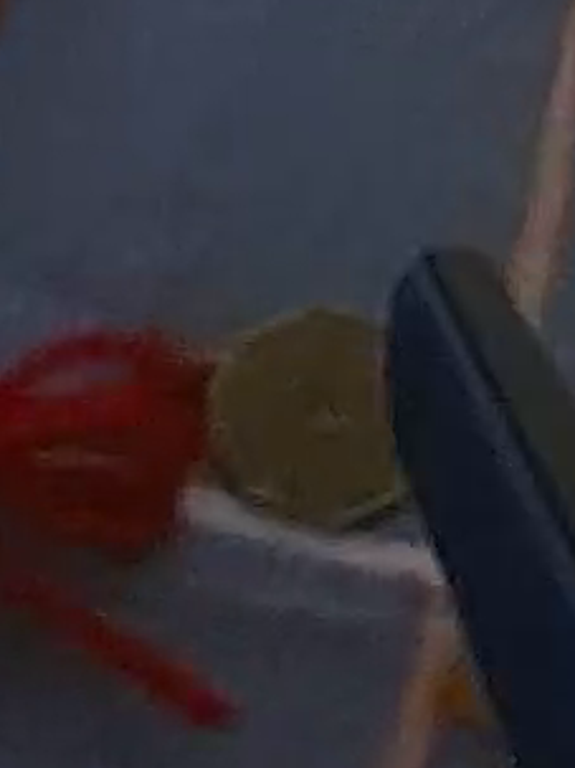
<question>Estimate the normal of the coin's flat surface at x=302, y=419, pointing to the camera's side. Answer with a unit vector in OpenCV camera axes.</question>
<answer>x=0.11, y=-0.46, z=-0.88</answer>
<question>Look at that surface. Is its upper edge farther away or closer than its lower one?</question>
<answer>farther away</answer>
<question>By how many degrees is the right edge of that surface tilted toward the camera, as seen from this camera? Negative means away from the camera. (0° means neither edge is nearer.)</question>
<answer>-7</answer>
